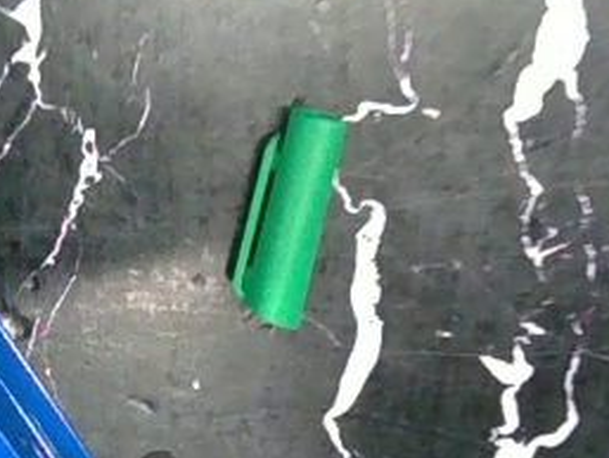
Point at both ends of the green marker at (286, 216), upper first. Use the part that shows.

(316, 109) and (256, 320)

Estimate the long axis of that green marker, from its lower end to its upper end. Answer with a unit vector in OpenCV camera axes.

[0.27, -0.93, -0.23]

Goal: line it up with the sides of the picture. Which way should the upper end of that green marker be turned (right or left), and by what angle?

turn it 16 deg left

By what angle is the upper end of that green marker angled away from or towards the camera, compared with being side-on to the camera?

13 deg towards the camera

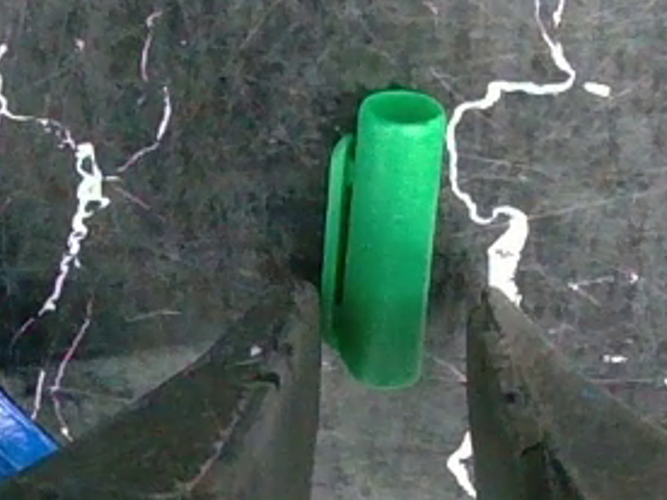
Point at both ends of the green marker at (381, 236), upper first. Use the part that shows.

(396, 89) and (366, 385)

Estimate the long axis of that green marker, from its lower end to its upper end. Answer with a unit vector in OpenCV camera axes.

[0.07, -0.86, -0.50]

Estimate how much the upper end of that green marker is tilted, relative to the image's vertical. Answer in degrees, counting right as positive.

6

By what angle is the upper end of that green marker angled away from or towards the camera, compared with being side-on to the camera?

30 deg towards the camera

